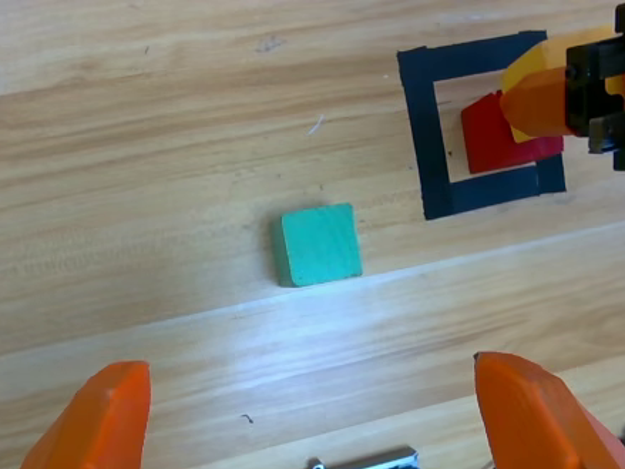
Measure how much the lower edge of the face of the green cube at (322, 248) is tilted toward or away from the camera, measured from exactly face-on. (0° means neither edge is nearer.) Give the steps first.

Normal (right, down, forward): x=0.24, y=-0.10, z=-0.97
Result: Toward by 5 degrees

